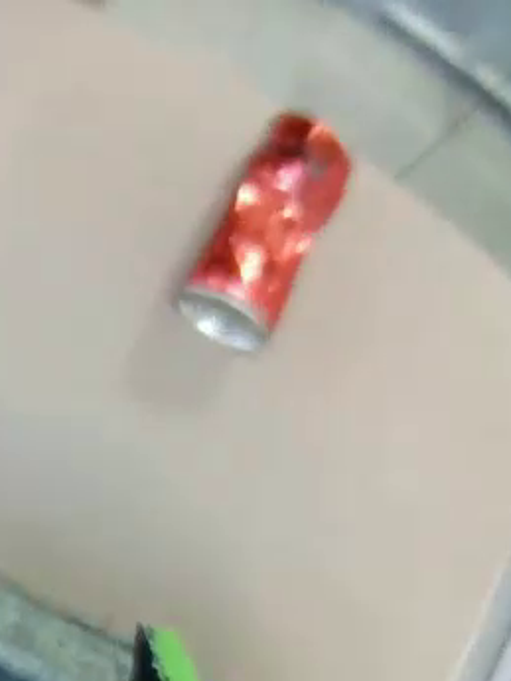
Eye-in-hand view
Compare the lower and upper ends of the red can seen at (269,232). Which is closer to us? Lower
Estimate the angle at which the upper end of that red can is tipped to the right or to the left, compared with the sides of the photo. 28° right
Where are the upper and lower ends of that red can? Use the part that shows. (324,124) and (210,339)
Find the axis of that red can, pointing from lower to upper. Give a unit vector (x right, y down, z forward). (0.46, -0.81, 0.37)
